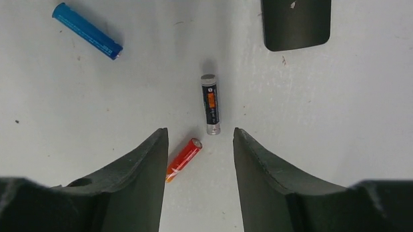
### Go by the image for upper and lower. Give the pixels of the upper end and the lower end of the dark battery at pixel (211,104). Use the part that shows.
(208,74) and (214,135)

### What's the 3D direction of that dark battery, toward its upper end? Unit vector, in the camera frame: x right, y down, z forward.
[-0.09, -0.82, -0.56]

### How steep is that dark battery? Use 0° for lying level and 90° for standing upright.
5 degrees

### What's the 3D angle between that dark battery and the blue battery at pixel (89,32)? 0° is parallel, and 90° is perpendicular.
45 degrees

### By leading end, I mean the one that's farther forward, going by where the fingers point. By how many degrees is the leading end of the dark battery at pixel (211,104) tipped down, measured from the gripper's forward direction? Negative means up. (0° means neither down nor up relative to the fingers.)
-71

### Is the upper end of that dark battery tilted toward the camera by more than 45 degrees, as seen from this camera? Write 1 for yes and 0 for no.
0

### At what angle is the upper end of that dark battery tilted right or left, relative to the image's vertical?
left by 6 degrees

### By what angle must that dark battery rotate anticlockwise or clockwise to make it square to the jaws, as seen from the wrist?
turn it clockwise by 6 degrees

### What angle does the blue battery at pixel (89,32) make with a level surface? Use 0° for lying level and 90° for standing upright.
2 degrees

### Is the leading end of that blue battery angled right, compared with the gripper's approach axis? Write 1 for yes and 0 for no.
0

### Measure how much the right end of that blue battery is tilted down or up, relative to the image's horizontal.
down by 37 degrees

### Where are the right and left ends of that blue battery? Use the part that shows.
(119,55) and (56,7)

